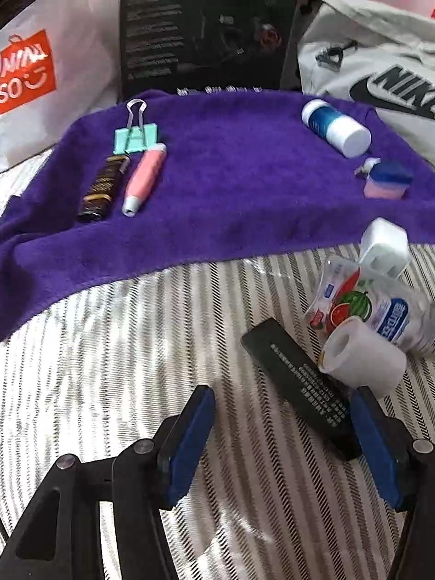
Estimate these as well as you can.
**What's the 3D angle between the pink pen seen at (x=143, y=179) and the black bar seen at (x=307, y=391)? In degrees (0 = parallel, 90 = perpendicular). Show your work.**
Ends: upper (x=162, y=143); lower (x=127, y=216)
Axis, lower to upper (right, down, forward): x=0.07, y=-0.86, z=0.51
Other ends: upper (x=255, y=324); lower (x=360, y=455)
Other axis, lower to upper: x=-0.51, y=-0.69, z=0.52
Result: 35 degrees

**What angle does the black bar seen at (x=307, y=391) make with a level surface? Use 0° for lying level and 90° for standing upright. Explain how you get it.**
Ends: upper (x=255, y=324); lower (x=360, y=455)
Axis, lower to upper (right, down, forward): x=-0.51, y=-0.69, z=0.52
Up: x=-0.05, y=-0.56, z=-0.83
Result: 1 degree

